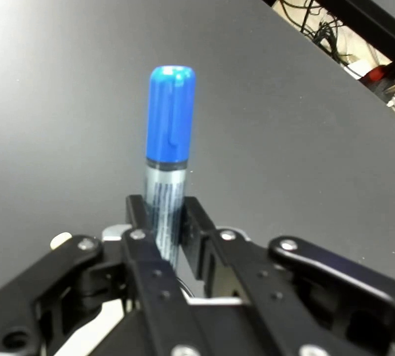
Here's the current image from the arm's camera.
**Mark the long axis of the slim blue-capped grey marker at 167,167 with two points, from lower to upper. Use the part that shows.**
163,266 and 171,65

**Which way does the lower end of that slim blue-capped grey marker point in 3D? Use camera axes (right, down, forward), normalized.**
[-0.07, 0.95, 0.32]

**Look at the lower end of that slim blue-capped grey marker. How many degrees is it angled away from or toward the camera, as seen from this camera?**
Away by 18°.

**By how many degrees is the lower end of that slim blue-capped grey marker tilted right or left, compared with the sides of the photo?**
Left by 3°.

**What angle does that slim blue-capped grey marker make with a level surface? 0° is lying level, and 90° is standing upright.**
33°.

